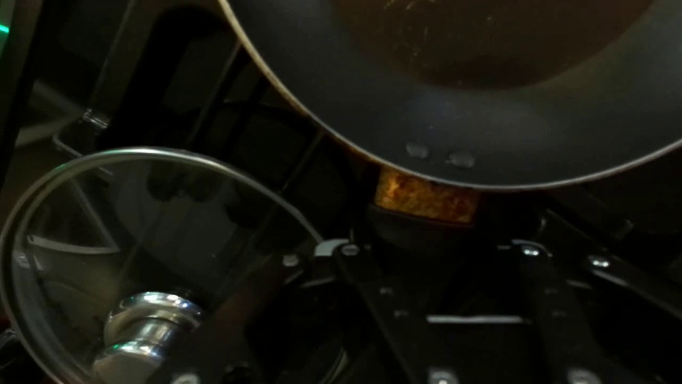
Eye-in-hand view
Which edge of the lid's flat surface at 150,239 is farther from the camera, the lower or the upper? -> the lower edge
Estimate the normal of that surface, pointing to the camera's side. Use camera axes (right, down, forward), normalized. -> (-0.05, 0.42, -0.91)
